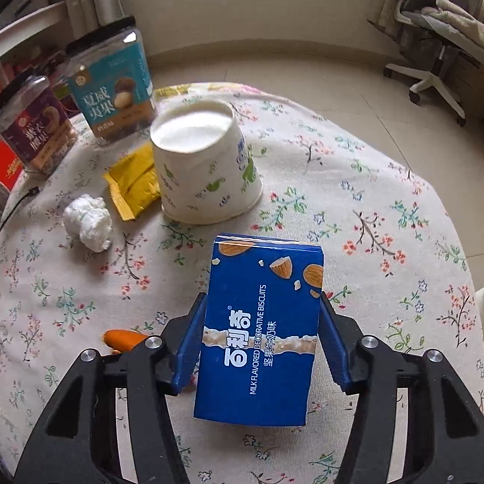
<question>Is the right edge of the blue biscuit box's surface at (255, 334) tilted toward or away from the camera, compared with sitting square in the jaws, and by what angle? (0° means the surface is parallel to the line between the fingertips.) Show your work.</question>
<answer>Normal (right, down, forward): (-0.08, -0.29, -0.95)
Line between the fingertips: (1.00, 0.00, -0.09)
Result: 0 degrees</answer>
